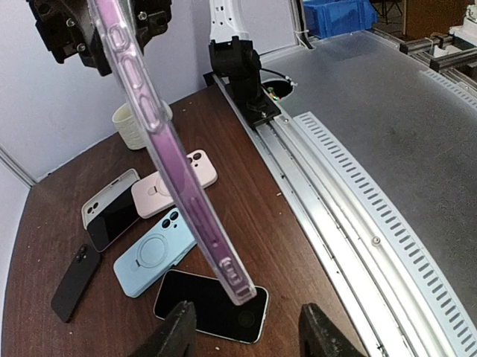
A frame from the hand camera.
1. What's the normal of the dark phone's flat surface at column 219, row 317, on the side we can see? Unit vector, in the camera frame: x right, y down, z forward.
(-0.25, -0.59, -0.76)
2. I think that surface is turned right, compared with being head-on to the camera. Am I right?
no
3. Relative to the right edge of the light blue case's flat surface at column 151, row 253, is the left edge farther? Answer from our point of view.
yes
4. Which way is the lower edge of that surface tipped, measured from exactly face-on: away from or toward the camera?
toward the camera
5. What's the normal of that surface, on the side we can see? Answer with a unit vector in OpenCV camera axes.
(-0.27, -0.61, -0.75)
